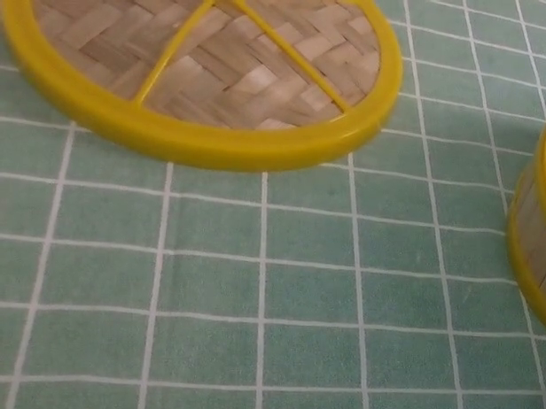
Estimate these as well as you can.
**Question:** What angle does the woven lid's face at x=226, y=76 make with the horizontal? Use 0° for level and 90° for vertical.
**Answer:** 14 degrees

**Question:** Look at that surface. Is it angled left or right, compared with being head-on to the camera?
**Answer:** right

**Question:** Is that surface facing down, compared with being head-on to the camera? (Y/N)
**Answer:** N

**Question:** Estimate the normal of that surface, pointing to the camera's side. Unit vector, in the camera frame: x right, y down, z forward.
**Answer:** x=0.15, y=-0.49, z=-0.86

